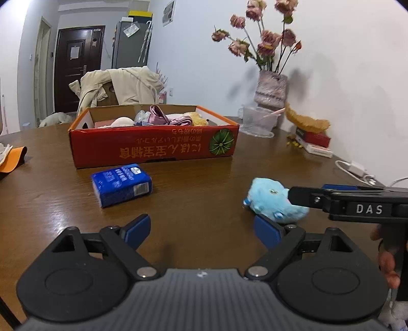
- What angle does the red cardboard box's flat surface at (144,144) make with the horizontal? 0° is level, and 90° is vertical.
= 88°
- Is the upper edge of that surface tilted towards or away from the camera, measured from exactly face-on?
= towards the camera
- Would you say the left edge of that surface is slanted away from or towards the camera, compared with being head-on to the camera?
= towards the camera
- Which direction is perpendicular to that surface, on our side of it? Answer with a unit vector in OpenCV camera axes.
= x=0.42, y=0.49, z=-0.76
